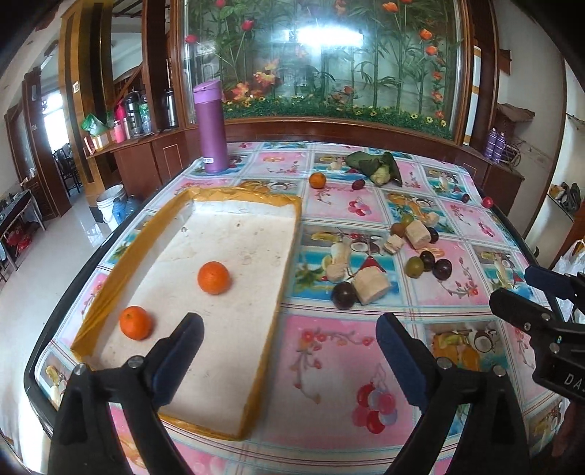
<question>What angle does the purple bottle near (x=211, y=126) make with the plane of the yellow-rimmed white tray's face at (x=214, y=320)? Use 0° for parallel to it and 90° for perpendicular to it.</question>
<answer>89 degrees</answer>
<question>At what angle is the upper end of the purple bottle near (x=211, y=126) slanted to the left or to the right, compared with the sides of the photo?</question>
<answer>8 degrees left</answer>
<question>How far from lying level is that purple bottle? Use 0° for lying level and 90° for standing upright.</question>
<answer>89 degrees</answer>
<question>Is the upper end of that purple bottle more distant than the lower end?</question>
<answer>Nope</answer>
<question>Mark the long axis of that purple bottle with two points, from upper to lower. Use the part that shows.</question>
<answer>(x=205, y=81) and (x=218, y=172)</answer>
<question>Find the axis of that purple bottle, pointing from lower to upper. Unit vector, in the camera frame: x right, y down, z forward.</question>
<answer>(-0.01, -0.77, -0.63)</answer>
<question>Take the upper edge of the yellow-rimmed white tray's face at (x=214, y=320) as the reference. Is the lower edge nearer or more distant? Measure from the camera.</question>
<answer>Nearer</answer>
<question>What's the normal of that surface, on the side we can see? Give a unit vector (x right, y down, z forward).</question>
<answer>(0.01, -0.77, -0.64)</answer>
